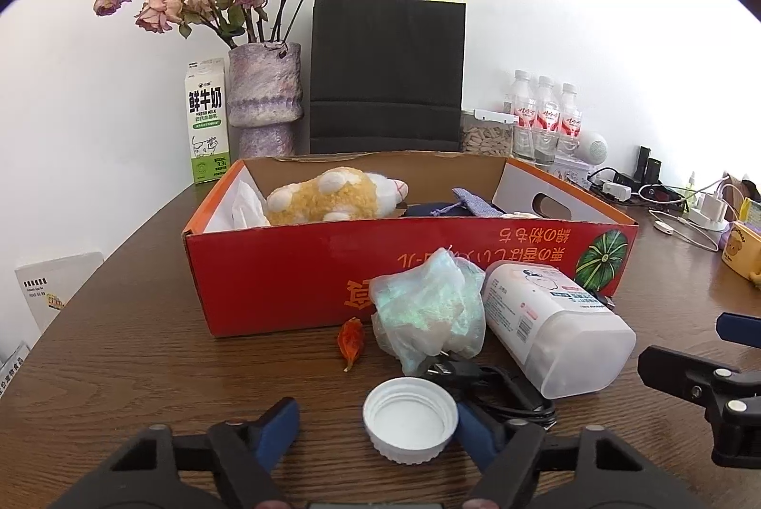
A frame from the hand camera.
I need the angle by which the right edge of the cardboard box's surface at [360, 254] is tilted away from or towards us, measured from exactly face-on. Away by 11°
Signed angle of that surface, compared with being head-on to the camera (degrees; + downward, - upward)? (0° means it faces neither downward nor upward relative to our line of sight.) 28
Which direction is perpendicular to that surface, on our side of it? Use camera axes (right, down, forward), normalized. (0.21, 0.47, -0.86)
